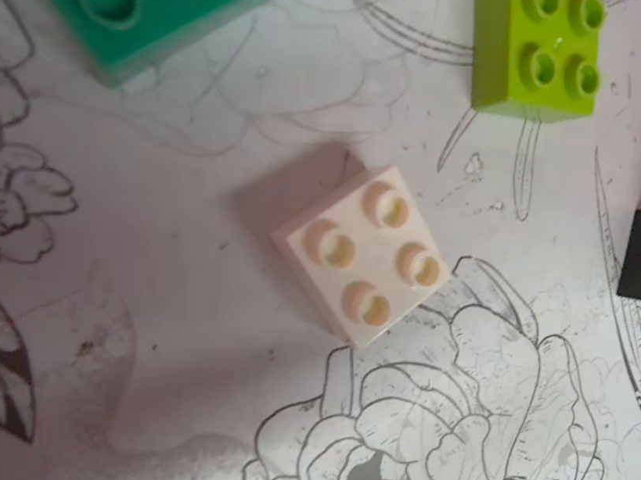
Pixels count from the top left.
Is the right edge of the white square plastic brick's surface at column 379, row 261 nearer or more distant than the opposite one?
more distant

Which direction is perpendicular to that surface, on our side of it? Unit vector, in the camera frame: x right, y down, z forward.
[0.19, 0.03, -0.98]

